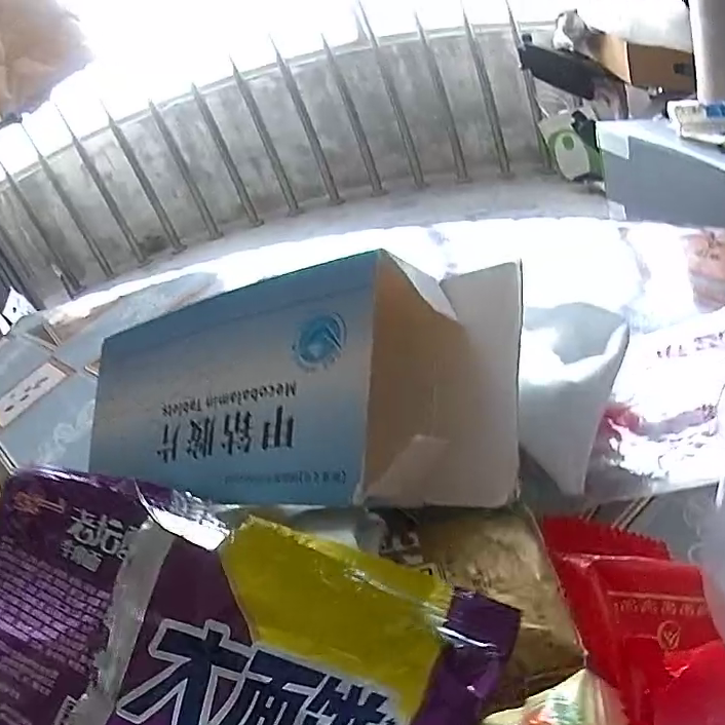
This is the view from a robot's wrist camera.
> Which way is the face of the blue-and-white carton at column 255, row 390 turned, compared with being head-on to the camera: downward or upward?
Up
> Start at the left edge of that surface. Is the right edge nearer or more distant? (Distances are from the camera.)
Nearer
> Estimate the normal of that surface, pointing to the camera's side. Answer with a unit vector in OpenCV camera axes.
[-0.57, -0.31, -0.76]
